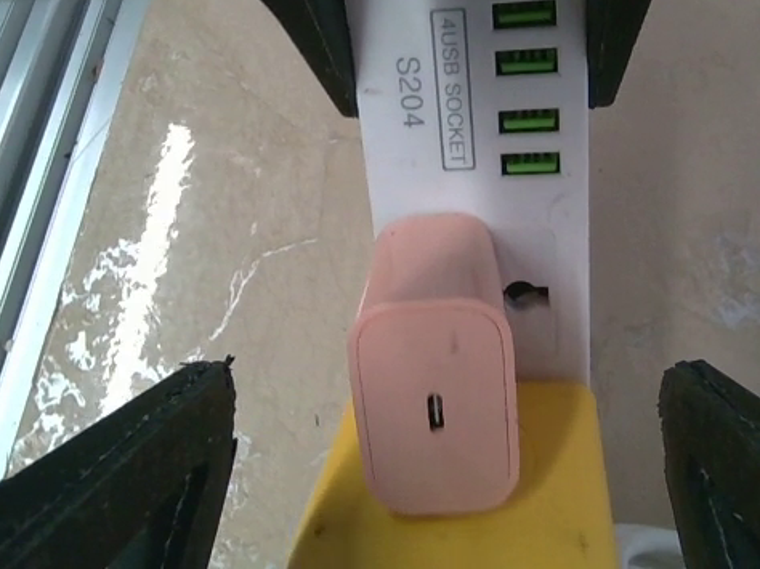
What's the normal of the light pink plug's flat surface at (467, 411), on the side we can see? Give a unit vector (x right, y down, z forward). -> (-0.10, 0.43, -0.90)
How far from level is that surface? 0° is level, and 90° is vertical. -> 38°.
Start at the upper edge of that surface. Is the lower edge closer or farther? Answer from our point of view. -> Farther.
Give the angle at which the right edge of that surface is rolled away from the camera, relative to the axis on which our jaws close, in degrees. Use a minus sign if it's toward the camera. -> 0
